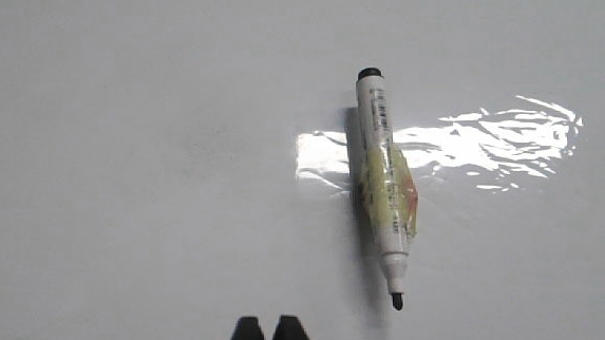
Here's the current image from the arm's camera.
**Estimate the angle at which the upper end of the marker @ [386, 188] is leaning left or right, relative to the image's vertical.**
9 deg left

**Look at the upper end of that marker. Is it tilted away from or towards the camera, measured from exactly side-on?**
away

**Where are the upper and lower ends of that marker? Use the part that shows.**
[368, 68] and [404, 308]

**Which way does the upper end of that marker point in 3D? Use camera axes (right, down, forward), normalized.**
x=-0.08, y=-0.91, z=0.42

